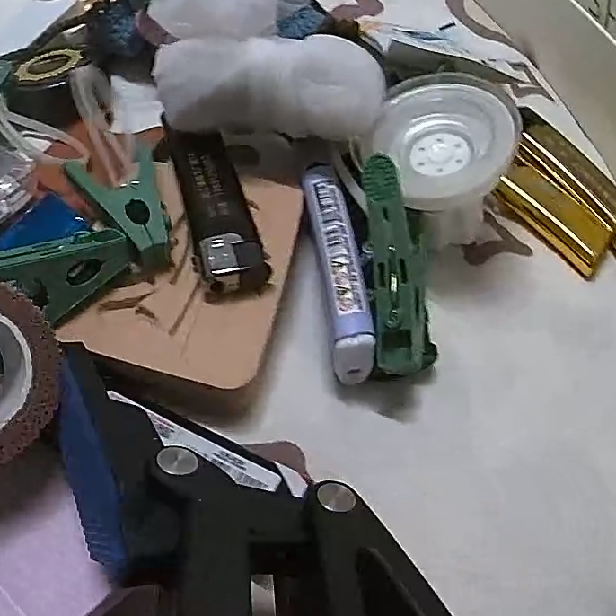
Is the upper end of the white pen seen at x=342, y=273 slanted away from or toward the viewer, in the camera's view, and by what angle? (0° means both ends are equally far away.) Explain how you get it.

Ends: upper x=315, y=165; lower x=360, y=383
Axis, lower to upper (right, down, forward): x=-0.14, y=-0.85, z=0.51
Result: 34 deg away

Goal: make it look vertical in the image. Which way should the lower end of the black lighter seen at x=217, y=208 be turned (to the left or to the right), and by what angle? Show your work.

Ends: lower x=240, y=298; upper x=189, y=120
Result: Turn it 16 deg left

